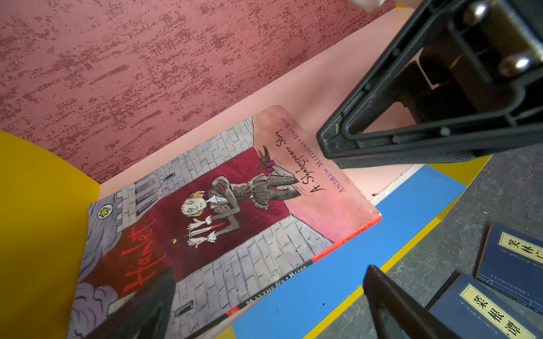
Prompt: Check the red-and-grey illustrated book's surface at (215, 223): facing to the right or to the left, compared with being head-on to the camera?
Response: to the left

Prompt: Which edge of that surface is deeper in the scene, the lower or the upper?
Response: the upper edge

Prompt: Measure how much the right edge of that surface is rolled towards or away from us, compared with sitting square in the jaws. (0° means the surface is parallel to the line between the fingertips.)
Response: towards us by 15 deg

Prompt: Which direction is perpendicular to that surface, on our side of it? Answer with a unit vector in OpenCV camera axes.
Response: x=-0.25, y=-0.63, z=-0.73

